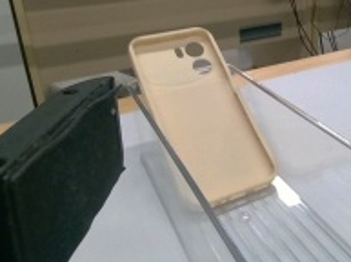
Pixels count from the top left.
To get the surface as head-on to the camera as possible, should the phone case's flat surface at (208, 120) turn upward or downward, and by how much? Turn it 30 degrees downward.
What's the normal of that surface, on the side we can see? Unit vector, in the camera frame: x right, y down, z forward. (0.00, -0.47, -0.88)
